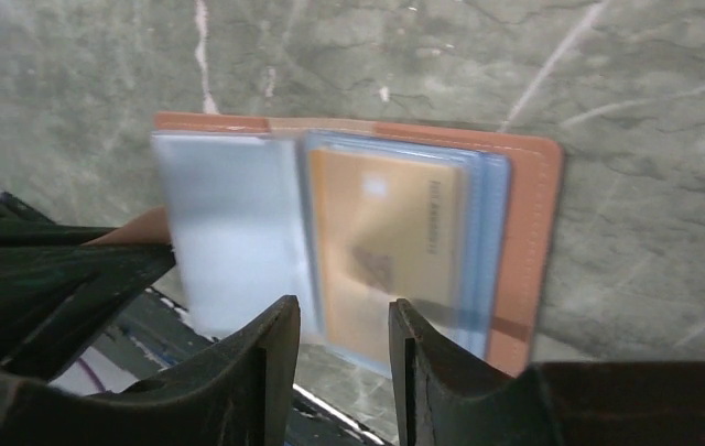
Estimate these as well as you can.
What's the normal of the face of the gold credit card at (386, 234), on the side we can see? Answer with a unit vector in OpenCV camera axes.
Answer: (-0.51, 0.34, -0.79)
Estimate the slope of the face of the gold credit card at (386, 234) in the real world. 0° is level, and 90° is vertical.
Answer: 3°
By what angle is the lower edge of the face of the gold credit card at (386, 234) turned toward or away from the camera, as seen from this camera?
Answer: Away by 24°
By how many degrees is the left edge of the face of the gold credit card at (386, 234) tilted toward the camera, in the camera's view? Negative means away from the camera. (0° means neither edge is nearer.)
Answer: -29
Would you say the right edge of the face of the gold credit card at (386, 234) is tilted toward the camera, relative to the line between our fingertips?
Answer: Yes
